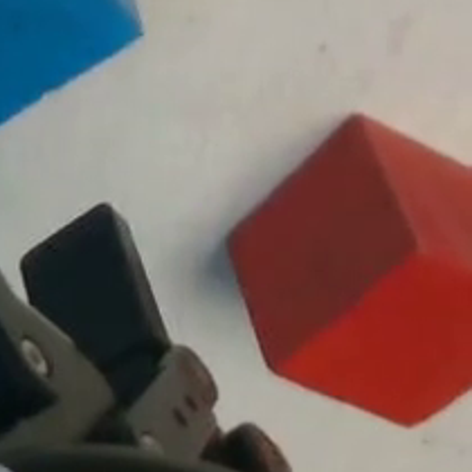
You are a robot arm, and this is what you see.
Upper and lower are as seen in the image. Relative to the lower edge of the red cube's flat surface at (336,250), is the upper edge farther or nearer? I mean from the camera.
Farther.

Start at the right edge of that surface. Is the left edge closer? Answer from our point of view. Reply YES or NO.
NO

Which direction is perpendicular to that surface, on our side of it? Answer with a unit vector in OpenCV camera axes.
[-0.74, -0.34, -0.58]

